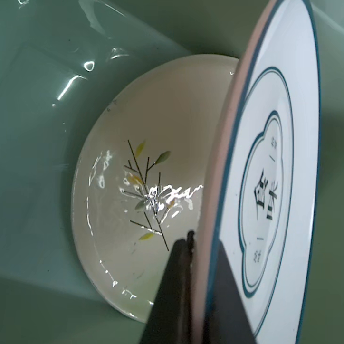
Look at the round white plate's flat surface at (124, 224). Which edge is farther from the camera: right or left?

The right edge

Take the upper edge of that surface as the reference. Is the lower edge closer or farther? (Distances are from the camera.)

Farther

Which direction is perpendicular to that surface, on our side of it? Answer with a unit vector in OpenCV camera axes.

[0.32, 0.22, -0.92]

